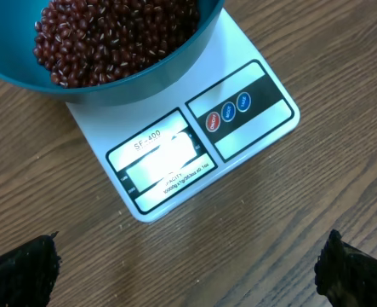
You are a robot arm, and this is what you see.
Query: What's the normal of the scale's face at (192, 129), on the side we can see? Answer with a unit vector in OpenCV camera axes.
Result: (-0.03, -0.13, -0.99)
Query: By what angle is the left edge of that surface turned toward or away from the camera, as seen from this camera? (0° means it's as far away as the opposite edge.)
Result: Away from the camera by 1°
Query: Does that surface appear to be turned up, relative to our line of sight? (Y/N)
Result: Y
